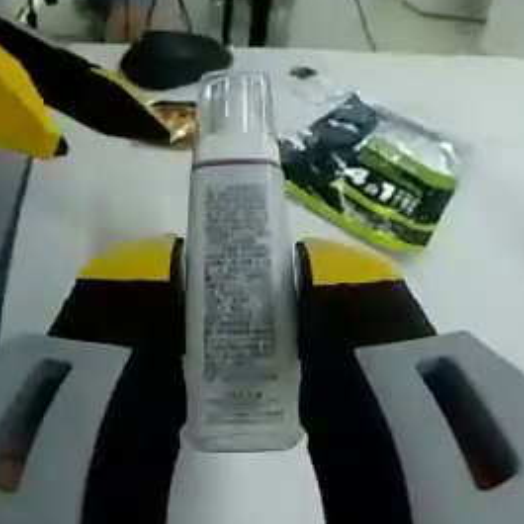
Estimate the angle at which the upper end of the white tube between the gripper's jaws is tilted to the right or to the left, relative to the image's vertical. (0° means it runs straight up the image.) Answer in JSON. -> {"direction": "left", "degrees": 2}
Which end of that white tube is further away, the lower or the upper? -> the upper end
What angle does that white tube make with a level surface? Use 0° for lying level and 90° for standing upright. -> 16 deg
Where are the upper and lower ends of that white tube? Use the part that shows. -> <233, 73> and <243, 451>
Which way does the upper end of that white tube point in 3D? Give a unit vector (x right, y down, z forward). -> (-0.06, -0.94, 0.34)
